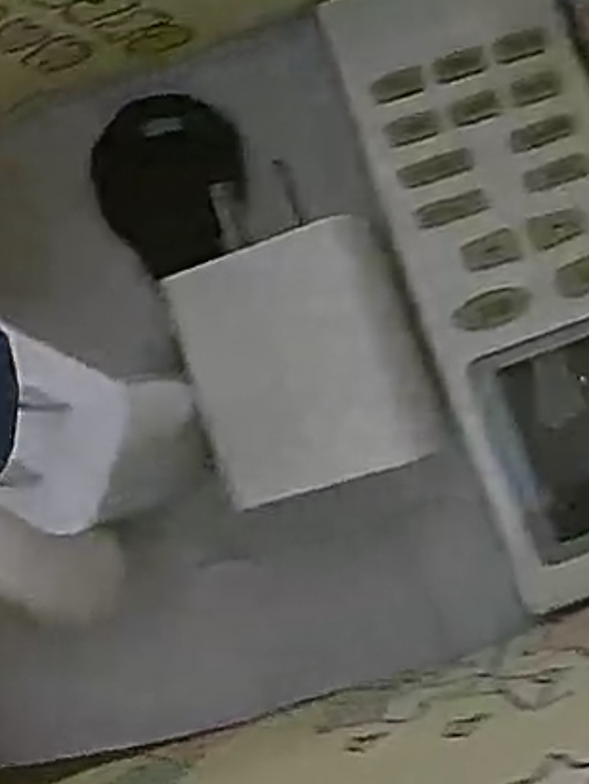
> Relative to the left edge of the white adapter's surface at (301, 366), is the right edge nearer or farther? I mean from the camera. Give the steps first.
Normal (right, down, forward): [-0.35, 0.12, -0.93]
Result: Nearer
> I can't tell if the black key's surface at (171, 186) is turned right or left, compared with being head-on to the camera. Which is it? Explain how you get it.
Normal (right, down, forward): [-0.11, 0.08, -0.99]
Result: Left
